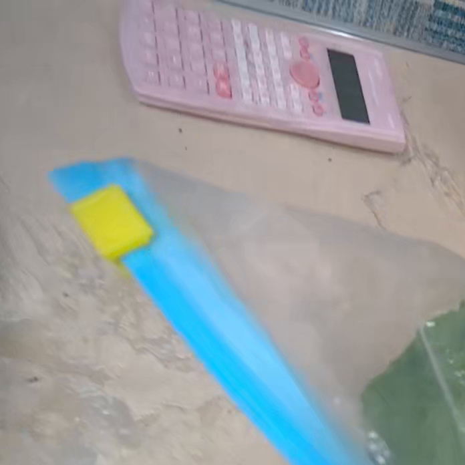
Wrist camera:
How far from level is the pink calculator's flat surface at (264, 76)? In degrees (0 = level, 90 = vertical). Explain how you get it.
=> Normal (right, down, forward): (-0.01, -0.61, -0.79)
Up: (0.05, -0.62, -0.79)
Result: 3°
